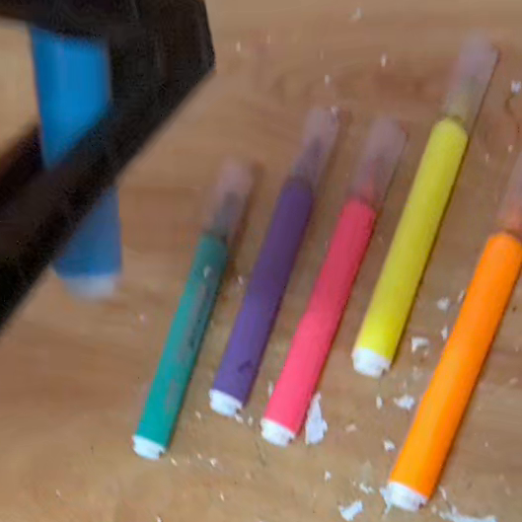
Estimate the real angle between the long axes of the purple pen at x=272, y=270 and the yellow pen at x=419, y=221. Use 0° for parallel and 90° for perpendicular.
3°
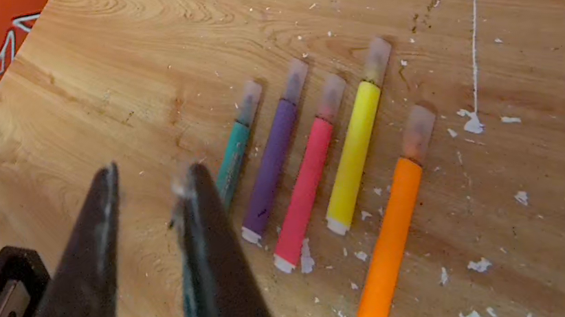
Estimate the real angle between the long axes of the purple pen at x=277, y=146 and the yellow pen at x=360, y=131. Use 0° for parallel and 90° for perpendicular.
3°
